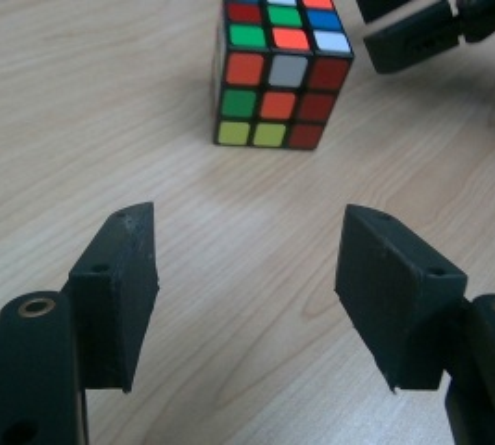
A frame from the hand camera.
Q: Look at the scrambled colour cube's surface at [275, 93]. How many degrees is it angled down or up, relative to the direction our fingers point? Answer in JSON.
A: {"direction": "down", "degrees": 35}
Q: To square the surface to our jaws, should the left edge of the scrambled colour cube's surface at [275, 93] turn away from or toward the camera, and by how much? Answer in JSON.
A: {"turn": "away", "degrees": 2}
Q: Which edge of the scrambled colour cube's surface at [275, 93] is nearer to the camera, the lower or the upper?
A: upper
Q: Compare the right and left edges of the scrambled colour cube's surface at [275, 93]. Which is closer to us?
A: left
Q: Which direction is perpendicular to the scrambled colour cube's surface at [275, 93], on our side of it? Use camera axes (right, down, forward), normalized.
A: [0.09, 0.80, -0.59]
